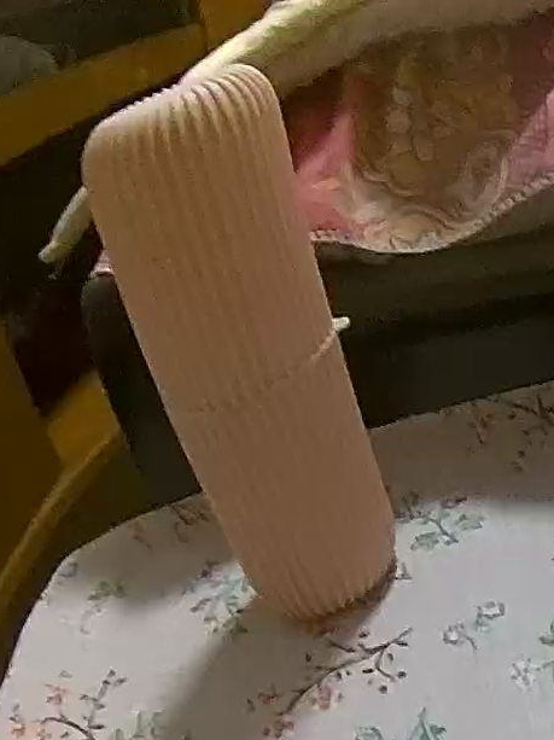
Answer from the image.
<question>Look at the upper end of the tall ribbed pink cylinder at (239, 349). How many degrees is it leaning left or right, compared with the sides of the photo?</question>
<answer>Left by 19 degrees</answer>
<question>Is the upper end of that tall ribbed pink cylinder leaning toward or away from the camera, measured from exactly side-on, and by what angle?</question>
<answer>Toward by 23 degrees</answer>
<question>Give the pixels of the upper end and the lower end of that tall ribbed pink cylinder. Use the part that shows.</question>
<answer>(163, 90) and (342, 606)</answer>
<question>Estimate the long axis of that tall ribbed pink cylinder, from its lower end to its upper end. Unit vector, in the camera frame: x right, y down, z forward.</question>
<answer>x=-0.34, y=-0.85, z=-0.39</answer>
